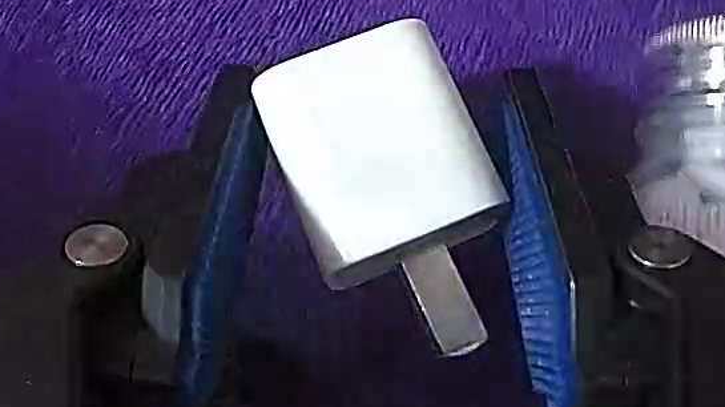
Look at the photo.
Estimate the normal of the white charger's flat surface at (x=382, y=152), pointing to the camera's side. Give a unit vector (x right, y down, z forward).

(-0.07, -0.14, -0.99)

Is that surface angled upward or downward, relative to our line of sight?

upward

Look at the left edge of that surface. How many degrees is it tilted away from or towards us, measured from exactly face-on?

3 deg away from us

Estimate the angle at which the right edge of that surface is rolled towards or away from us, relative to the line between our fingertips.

3 deg towards us

